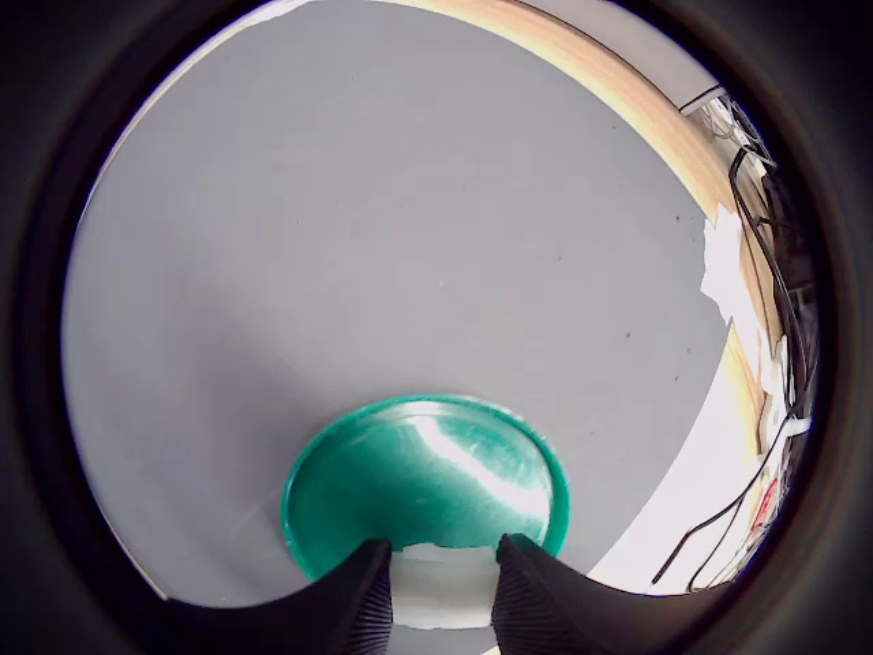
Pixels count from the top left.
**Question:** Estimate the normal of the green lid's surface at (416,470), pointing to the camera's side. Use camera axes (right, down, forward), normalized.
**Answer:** (0.12, -0.10, -0.99)

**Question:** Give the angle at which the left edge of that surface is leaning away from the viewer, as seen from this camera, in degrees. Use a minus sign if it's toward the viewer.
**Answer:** -4

